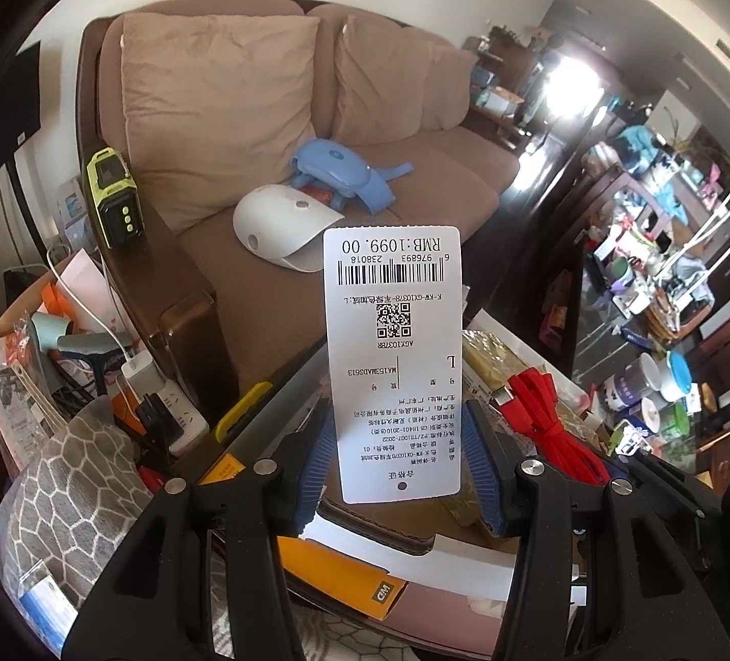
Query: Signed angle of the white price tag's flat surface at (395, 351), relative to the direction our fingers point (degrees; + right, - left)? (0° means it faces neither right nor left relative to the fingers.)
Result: 6
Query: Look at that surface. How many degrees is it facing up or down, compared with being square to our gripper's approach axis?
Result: 10 degrees up
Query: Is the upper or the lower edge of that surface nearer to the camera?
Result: the upper edge
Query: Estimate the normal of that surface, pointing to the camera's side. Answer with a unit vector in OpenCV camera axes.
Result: [0.02, 0.11, -0.99]
